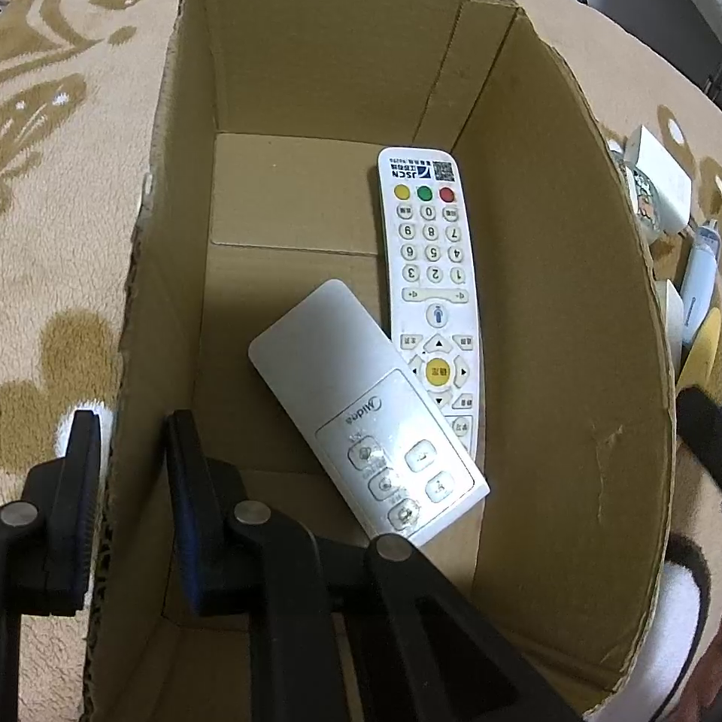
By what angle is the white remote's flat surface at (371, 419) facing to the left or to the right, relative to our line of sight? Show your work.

Normal (right, down, forward): x=0.03, y=-0.13, z=-0.99
Result: right by 3 deg

